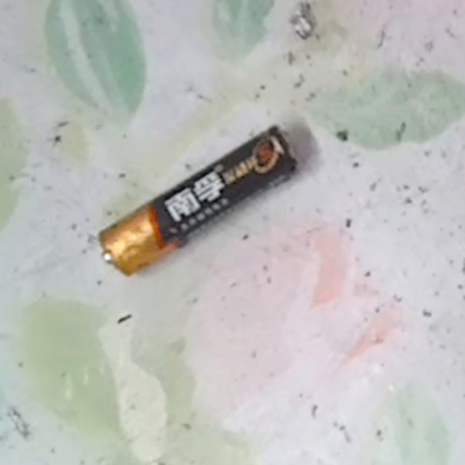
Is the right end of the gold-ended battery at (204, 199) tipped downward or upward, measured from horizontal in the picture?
upward

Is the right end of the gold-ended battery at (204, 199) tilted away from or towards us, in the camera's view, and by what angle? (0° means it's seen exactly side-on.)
7° towards us

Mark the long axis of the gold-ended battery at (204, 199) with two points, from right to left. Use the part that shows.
(295, 139) and (107, 262)

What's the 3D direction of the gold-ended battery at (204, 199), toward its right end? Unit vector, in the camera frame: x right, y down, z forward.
(0.83, -0.55, -0.12)

